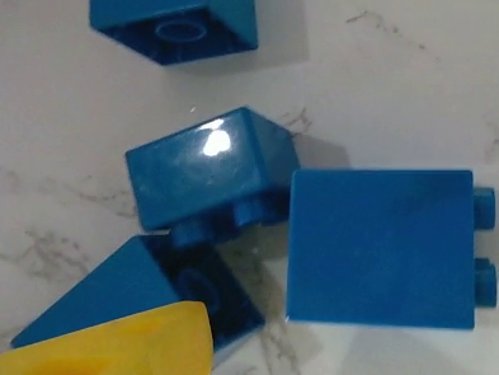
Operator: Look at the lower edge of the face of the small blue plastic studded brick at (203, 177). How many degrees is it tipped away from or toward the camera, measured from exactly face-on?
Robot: 7 deg toward the camera
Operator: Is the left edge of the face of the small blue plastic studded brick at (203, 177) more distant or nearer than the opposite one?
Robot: More distant
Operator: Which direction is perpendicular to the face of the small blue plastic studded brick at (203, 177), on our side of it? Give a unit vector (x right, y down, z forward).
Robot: [-0.39, -0.08, -0.92]
